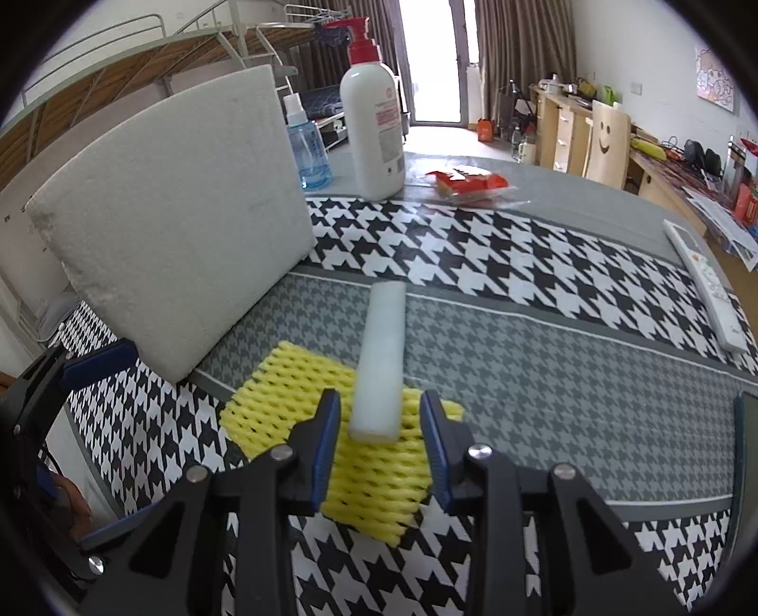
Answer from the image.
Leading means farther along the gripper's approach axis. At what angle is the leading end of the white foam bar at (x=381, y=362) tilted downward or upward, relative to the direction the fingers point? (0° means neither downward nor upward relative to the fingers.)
Upward by 27 degrees.
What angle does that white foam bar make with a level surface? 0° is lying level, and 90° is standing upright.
9 degrees.
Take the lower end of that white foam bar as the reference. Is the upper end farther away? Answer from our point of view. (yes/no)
Yes.
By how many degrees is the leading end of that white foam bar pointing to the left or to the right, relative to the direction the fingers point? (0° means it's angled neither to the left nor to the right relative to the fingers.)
To the right by 5 degrees.
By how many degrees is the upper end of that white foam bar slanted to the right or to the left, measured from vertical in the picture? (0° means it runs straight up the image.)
To the right by 5 degrees.
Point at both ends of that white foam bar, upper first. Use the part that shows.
(x=388, y=280) and (x=373, y=443)
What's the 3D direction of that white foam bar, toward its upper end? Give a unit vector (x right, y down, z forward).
x=0.07, y=-0.63, z=0.77
